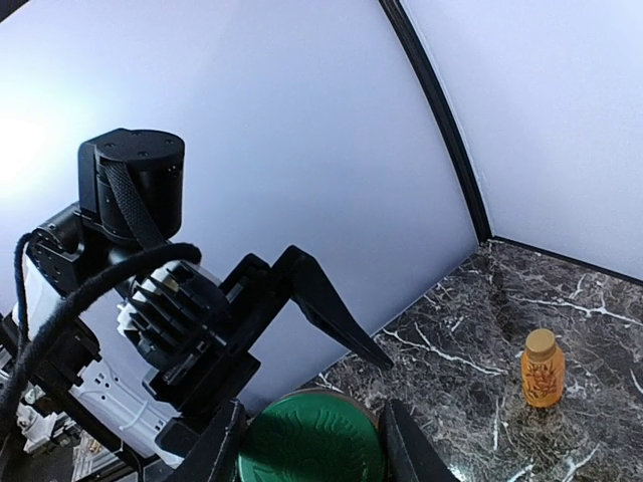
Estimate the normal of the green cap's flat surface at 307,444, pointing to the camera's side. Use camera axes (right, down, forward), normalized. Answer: (-0.23, -0.54, -0.81)
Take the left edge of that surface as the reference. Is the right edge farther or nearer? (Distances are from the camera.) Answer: Nearer
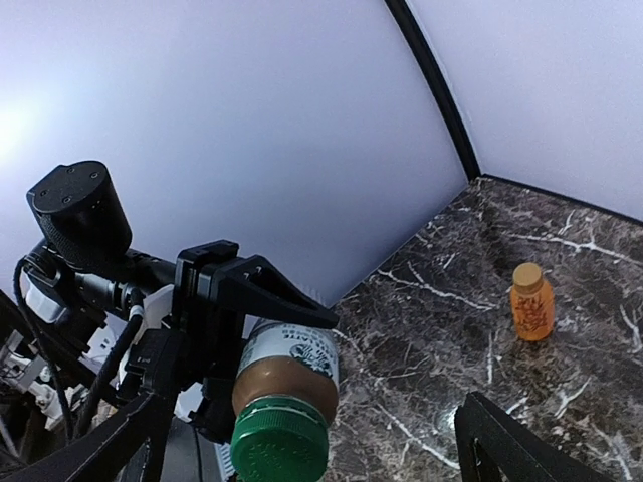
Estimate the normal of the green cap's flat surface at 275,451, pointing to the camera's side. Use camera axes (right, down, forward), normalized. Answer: (0.04, 0.06, -1.00)
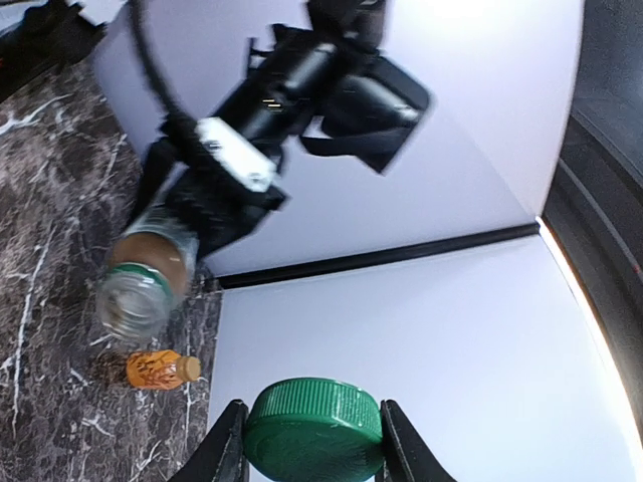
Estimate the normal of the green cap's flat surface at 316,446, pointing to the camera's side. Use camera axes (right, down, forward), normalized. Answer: (-0.06, 0.35, -0.94)
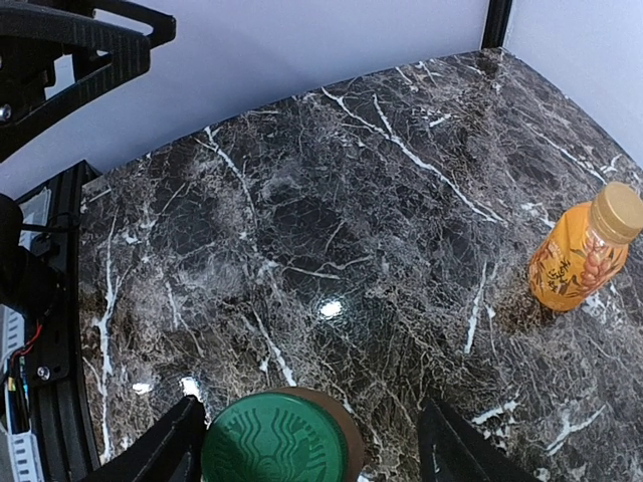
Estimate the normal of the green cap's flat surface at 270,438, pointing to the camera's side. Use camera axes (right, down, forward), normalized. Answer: (-0.10, -0.52, -0.85)
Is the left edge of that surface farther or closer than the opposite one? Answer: Farther
